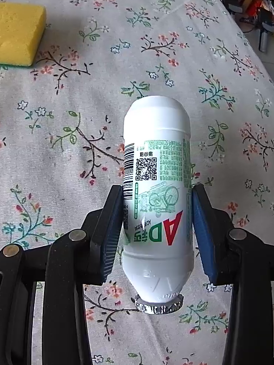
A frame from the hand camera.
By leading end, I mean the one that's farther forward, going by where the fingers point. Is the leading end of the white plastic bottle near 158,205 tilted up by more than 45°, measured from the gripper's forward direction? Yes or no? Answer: yes
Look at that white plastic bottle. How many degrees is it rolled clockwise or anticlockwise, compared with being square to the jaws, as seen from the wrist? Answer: 1° anticlockwise
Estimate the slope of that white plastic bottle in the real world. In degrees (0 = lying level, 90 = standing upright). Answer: 3°
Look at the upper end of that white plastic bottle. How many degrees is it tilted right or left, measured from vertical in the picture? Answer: 0°
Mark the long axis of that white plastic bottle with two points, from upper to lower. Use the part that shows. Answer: 157,95 and 159,313
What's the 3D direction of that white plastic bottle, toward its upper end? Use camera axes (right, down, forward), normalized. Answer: [0.02, -0.99, 0.15]
